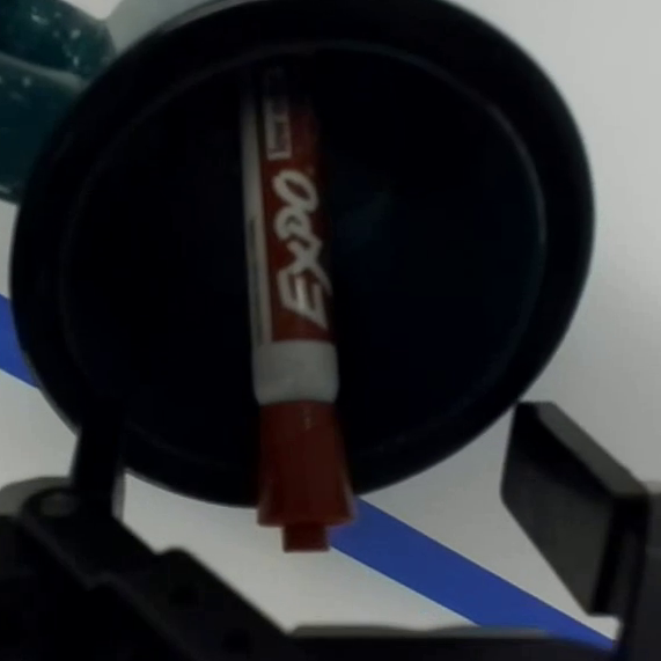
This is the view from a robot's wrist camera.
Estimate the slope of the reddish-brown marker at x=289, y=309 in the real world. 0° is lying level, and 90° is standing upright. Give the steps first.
Ends: upper x=271, y=65; lower x=307, y=549
Axis, lower to upper (right, down, forward): [-0.08, -0.97, 0.24]
Up: [0.18, 0.51, -0.84]
Result: 45°
